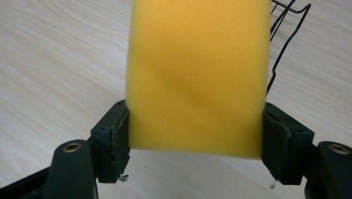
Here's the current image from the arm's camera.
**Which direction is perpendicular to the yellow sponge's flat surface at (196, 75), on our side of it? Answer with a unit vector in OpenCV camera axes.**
(-0.06, 0.05, -1.00)

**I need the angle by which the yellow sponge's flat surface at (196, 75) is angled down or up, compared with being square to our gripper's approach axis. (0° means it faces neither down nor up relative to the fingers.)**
15 degrees up

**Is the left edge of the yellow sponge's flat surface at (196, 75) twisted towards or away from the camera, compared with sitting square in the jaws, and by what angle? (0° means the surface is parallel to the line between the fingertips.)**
4 degrees away

